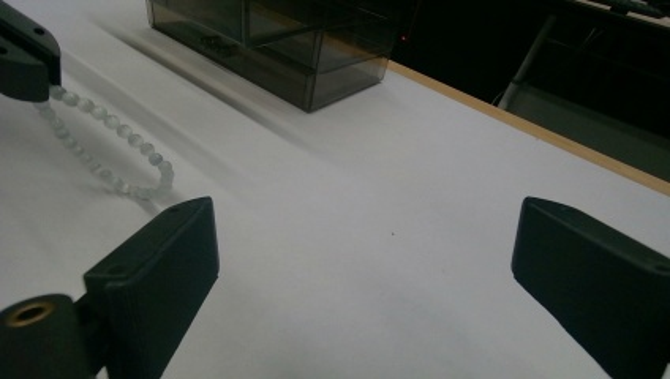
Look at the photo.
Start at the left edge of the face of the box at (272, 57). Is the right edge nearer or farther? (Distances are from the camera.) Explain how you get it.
Normal (right, down, forward): [-0.58, 0.41, -0.71]
Result: nearer
